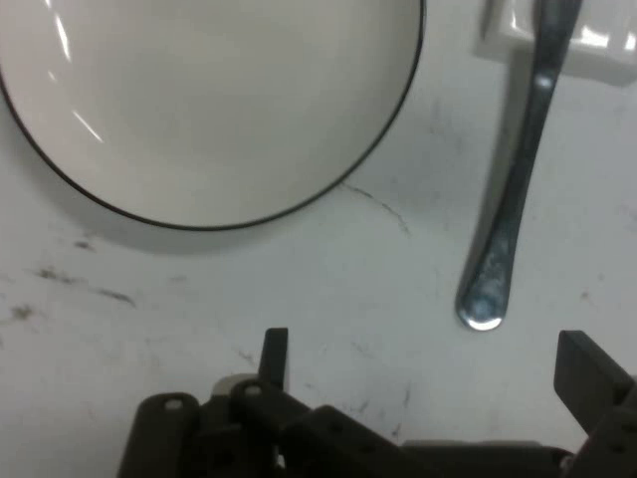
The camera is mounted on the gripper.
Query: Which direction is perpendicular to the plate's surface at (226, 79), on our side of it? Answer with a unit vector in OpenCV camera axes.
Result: [-0.01, 0.04, -1.00]
